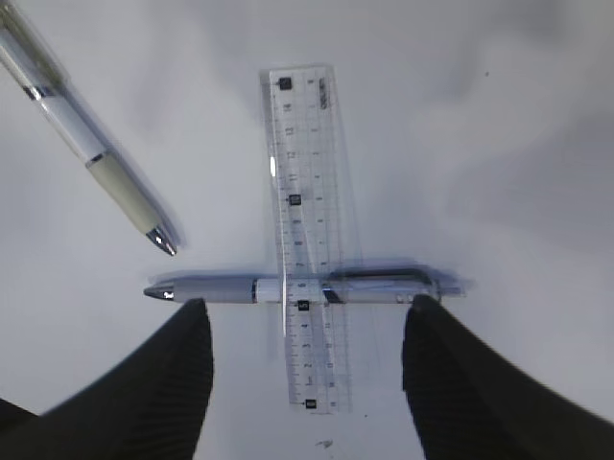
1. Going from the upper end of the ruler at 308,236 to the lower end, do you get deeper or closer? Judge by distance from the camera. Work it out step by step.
Ends: lower 315,414; upper 302,66
Axis, upper to lower (right, down, forward): (0.04, 0.97, 0.26)
Result: deeper
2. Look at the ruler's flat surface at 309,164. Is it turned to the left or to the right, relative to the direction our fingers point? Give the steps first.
Normal (right, down, forward): (-0.12, 0.33, -0.93)
Fingers: (-0.02, -0.45, 0.89)
Result: to the left
